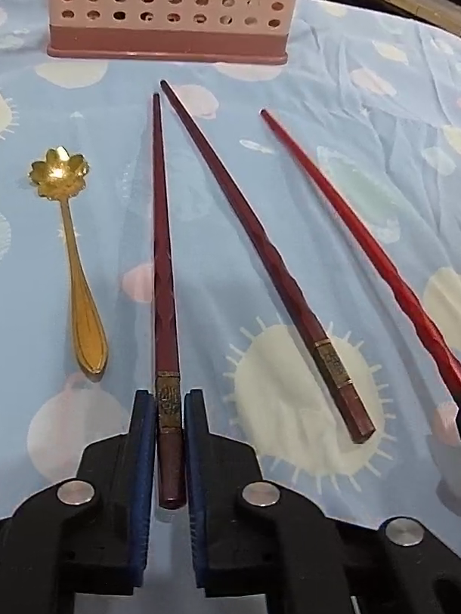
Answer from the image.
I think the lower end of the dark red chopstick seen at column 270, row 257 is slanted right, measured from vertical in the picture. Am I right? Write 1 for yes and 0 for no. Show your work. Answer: Ends: lower column 366, row 440; upper column 161, row 81
Result: 1
